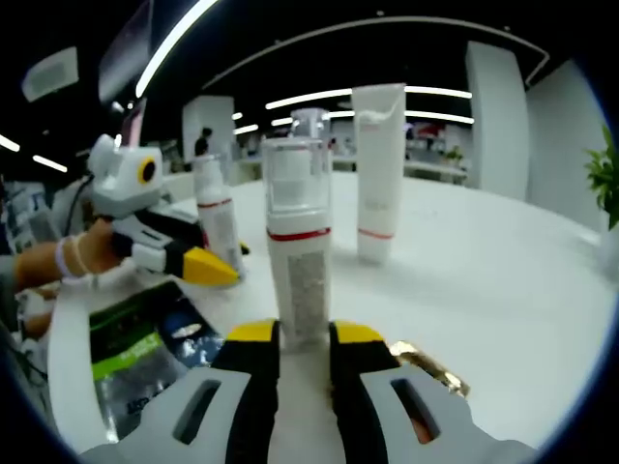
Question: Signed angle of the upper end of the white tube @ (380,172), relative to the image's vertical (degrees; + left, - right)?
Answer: -1

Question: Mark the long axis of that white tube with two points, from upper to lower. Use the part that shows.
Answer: (376,83) and (374,263)

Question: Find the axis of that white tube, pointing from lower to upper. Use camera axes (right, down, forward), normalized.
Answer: [-0.03, -0.94, -0.33]

